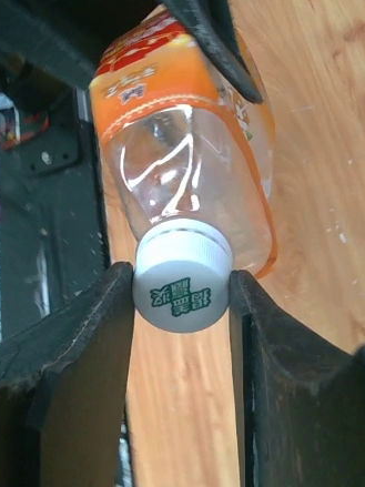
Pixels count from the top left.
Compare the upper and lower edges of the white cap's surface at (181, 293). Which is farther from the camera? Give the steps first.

Normal (right, down, forward): (0.01, 0.45, -0.89)
Result: the lower edge

